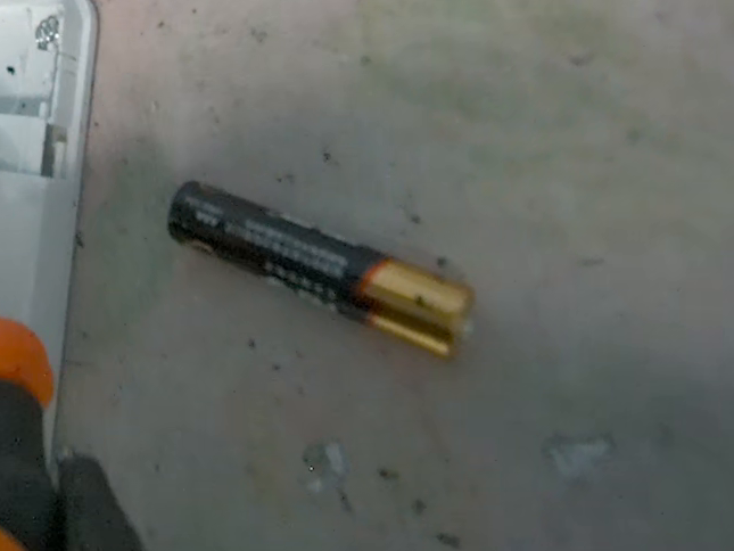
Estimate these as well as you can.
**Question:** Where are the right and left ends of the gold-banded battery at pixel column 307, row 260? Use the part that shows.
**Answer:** column 466, row 331 and column 171, row 200

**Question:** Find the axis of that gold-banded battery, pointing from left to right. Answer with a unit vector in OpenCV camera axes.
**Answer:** x=0.92, y=0.36, z=-0.18

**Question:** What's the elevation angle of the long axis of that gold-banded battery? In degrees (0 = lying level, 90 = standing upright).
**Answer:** 1°.

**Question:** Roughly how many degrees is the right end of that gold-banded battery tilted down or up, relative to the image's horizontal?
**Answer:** Down by 24°.

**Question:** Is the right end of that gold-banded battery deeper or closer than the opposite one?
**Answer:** Closer.

